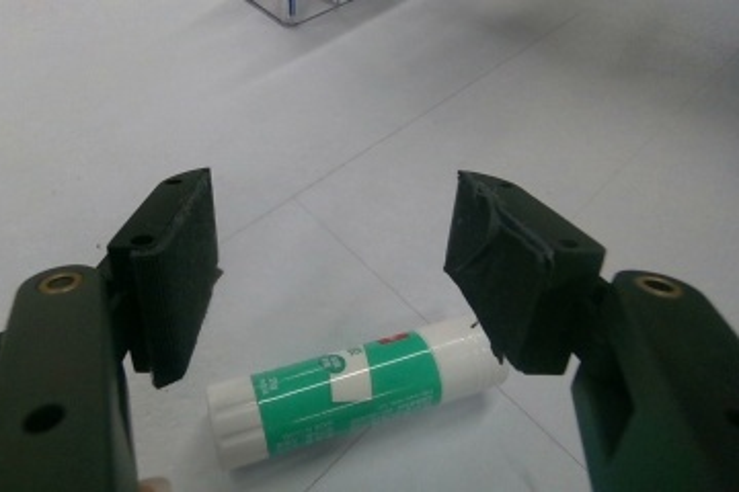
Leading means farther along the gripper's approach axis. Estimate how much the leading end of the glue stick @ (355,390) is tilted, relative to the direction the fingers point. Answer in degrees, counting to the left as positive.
-74
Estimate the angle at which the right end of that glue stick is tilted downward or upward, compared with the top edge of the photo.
up by 18 deg
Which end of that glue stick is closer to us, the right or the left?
left
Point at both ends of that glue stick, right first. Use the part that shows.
(497,345) and (214,434)
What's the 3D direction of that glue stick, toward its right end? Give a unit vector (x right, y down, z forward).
x=0.91, y=-0.23, z=0.35
